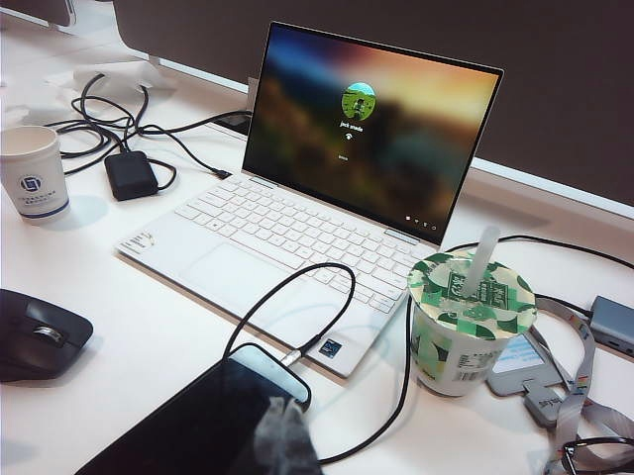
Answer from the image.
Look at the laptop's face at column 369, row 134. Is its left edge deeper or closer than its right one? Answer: deeper
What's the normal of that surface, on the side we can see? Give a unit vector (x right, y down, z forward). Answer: x=-0.50, y=0.18, z=-0.85
